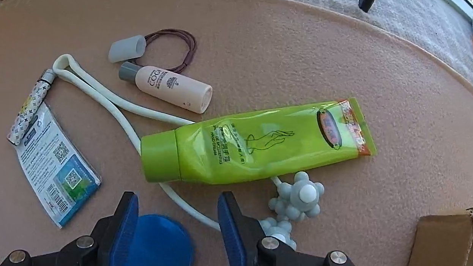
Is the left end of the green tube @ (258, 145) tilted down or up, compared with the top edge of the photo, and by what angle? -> down by 9°
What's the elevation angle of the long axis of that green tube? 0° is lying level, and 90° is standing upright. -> 15°
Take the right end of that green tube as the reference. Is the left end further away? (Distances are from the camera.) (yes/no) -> no
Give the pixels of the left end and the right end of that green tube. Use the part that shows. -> (142, 162) and (372, 125)
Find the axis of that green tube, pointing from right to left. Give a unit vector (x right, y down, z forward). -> [-0.94, 0.13, -0.32]
